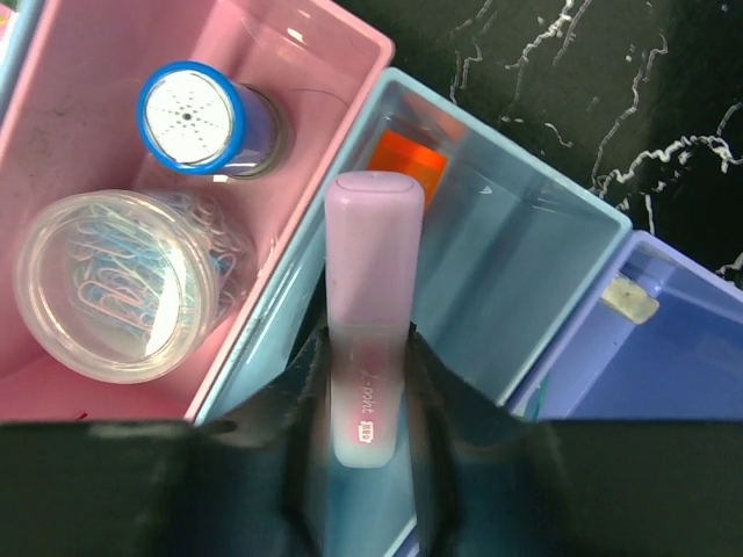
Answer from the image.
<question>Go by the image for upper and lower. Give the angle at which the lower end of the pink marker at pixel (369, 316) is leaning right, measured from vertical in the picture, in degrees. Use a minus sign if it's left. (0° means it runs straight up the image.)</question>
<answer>-3</answer>
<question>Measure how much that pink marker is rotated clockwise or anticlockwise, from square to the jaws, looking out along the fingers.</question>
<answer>Clockwise by 4 degrees.</answer>
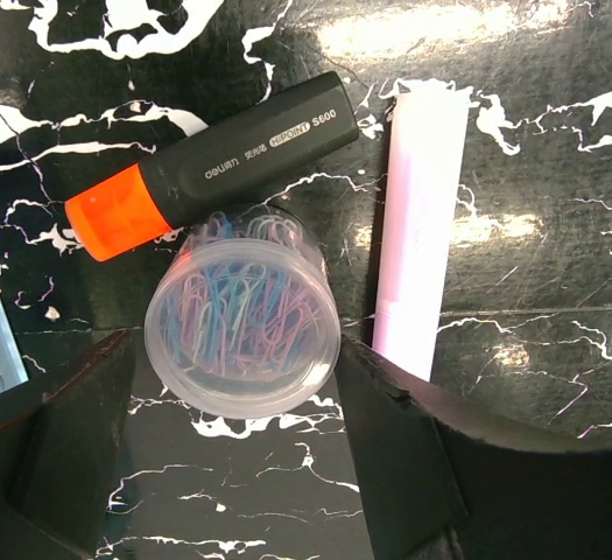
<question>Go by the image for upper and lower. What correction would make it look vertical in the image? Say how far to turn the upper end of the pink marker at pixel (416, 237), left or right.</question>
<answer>Turn it left by 6 degrees.</answer>
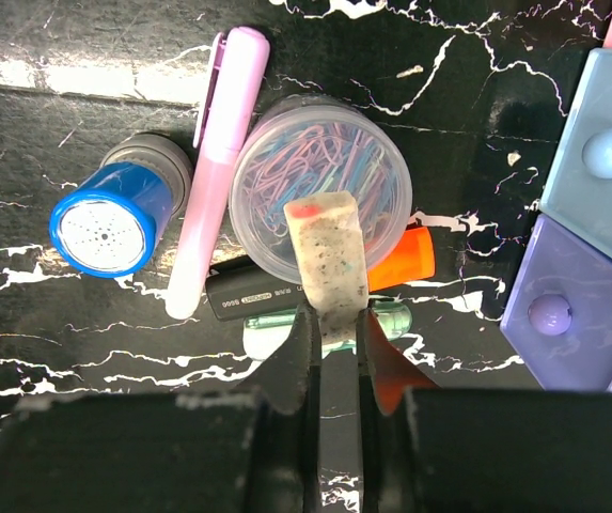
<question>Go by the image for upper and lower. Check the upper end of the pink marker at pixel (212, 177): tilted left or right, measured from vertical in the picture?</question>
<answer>Right.</answer>
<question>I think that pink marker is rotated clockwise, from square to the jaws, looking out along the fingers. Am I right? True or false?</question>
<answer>True.</answer>
